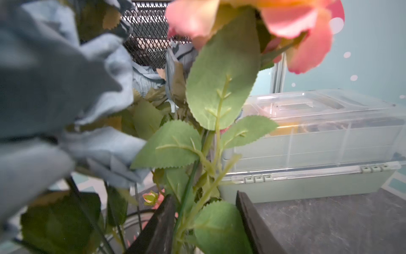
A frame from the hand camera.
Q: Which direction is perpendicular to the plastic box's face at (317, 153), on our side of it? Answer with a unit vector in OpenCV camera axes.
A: x=0.01, y=0.35, z=-0.94
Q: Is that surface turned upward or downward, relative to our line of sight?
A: down
